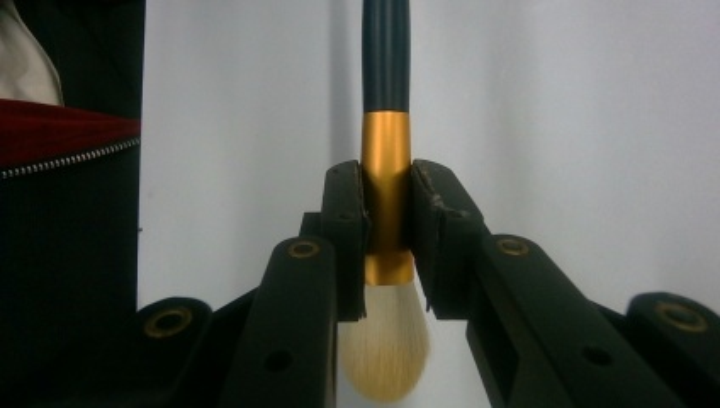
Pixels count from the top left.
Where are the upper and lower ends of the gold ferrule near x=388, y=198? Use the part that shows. x=385, y=111 and x=390, y=284
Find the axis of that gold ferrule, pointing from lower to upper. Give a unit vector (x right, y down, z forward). x=-0.04, y=-0.98, z=-0.19
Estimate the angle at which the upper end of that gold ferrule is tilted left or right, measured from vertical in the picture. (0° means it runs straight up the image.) left by 1 degree
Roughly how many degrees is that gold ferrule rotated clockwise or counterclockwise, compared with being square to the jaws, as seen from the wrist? counterclockwise by 3 degrees
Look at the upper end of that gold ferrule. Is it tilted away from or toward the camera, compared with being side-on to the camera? toward
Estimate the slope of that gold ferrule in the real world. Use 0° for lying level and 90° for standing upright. 20 degrees
